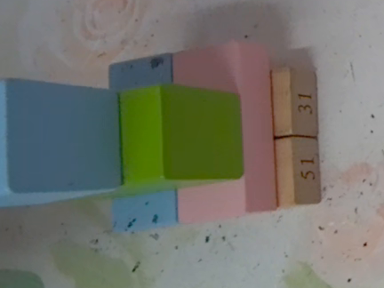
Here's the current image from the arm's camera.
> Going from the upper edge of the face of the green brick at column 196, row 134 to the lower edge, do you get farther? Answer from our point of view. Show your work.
Normal (right, down, forward): (0.68, -0.13, -0.72)
Result: no
